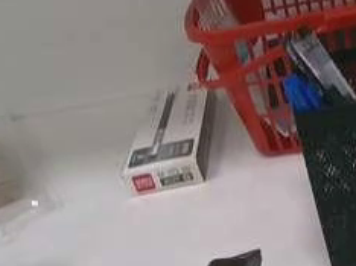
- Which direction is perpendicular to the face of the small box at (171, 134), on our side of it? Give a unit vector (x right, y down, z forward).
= (-0.31, -0.83, -0.46)
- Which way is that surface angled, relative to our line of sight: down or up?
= Up.
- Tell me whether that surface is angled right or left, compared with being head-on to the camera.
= Left.
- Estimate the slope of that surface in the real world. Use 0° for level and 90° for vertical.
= 1°.
